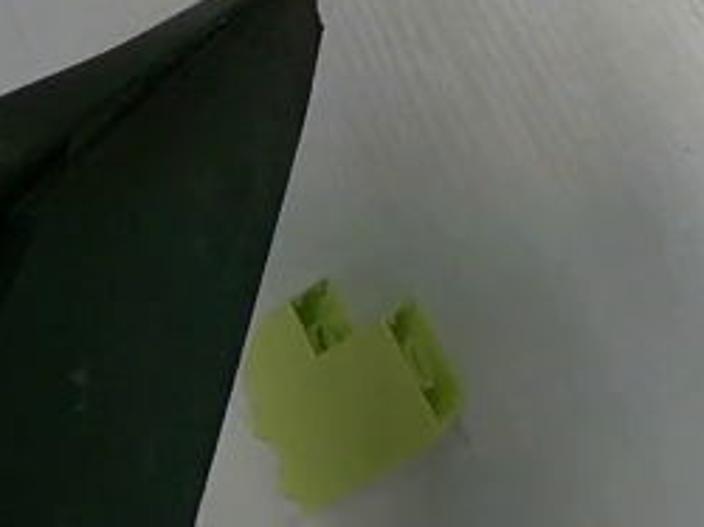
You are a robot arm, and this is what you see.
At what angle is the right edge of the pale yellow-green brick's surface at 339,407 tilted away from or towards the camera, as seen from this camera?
18 deg towards

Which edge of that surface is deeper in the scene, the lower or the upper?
Lower

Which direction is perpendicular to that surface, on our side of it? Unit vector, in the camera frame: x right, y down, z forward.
x=-0.29, y=0.15, z=-0.95

